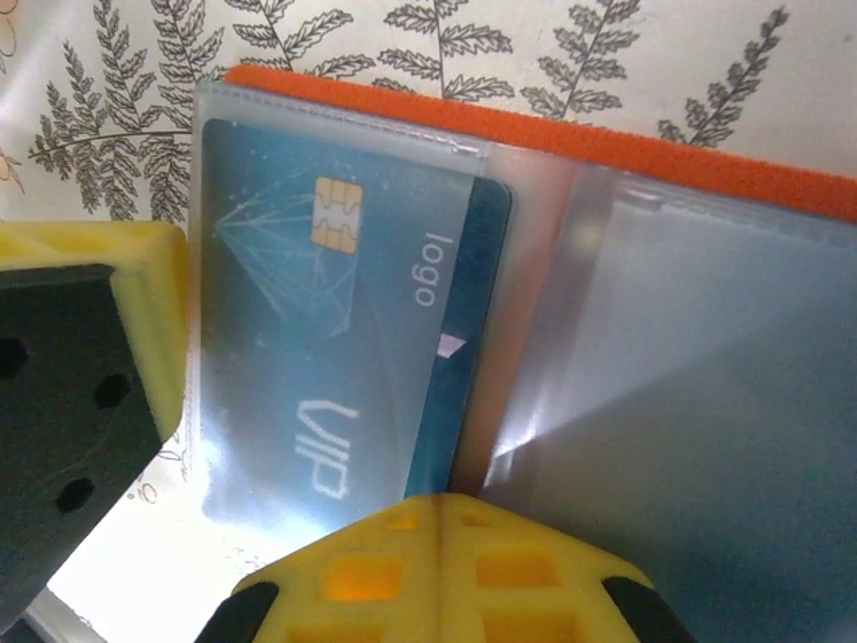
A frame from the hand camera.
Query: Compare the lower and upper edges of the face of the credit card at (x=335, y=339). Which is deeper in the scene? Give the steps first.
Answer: Normal (right, down, forward): x=-0.43, y=0.25, z=-0.87
Result: Lower.
